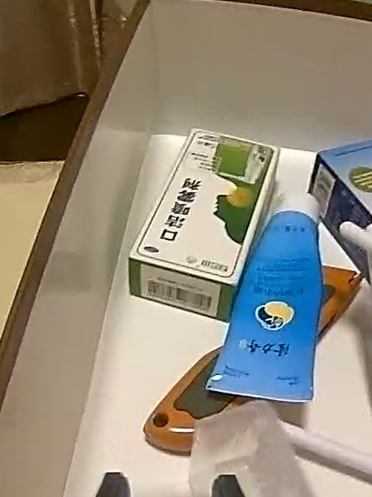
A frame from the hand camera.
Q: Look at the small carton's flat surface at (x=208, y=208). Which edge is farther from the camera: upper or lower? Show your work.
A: Normal (right, down, forward): x=0.05, y=-0.67, z=-0.74
Result: Upper.
